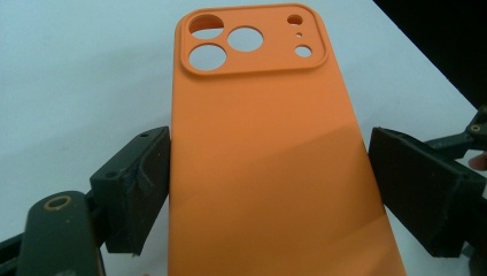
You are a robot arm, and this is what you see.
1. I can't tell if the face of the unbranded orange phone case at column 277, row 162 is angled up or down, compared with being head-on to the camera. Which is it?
up
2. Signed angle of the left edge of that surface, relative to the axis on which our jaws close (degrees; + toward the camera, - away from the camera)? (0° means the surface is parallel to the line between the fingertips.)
0
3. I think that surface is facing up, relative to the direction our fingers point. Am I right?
yep
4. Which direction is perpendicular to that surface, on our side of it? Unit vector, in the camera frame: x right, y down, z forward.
[0.00, -0.39, -0.92]
